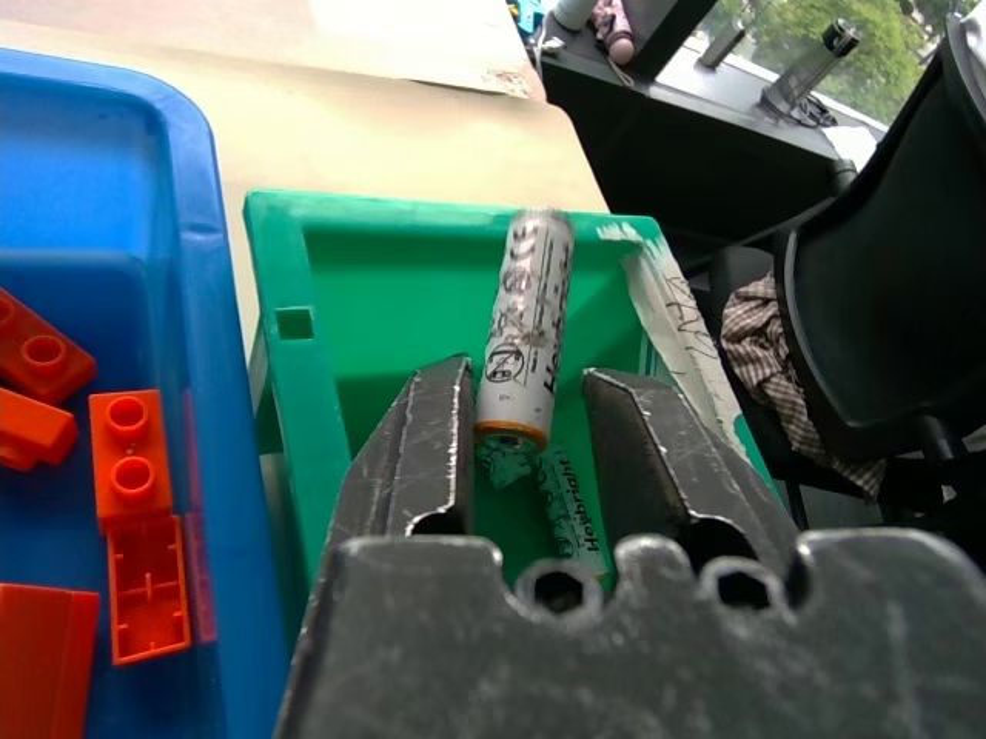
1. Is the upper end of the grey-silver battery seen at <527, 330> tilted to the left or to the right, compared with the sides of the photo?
to the right
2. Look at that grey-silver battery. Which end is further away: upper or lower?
the upper end
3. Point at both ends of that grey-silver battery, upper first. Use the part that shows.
<547, 209> and <508, 449>
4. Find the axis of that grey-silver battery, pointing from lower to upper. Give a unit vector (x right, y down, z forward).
[0.16, -0.85, 0.50]
